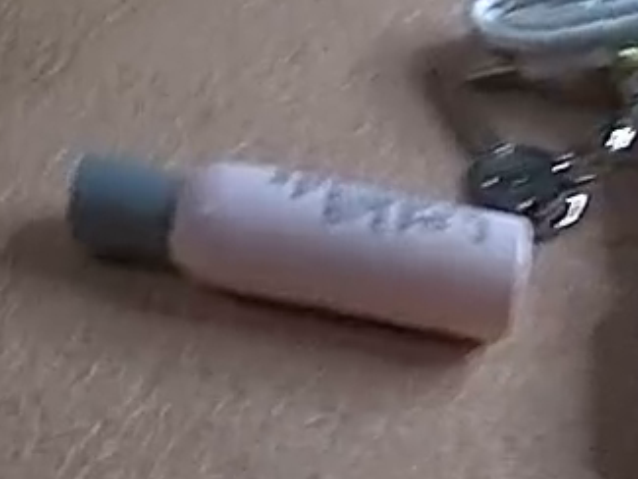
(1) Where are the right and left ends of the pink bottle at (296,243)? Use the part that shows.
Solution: (527,289) and (65,203)
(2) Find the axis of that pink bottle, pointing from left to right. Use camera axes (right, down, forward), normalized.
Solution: (0.98, 0.18, -0.09)
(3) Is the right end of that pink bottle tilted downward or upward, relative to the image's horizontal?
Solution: Downward
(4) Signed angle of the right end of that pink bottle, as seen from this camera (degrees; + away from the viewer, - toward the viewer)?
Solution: -6
